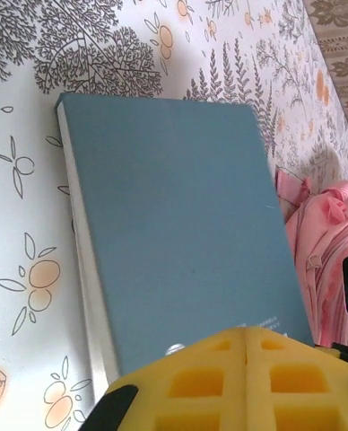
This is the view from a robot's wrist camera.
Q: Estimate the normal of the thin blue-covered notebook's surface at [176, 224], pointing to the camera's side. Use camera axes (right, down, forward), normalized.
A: [0.51, -0.18, -0.84]
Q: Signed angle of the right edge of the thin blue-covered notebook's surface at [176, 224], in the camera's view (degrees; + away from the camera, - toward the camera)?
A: 32
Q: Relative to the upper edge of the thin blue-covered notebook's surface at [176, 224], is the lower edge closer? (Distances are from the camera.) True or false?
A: true
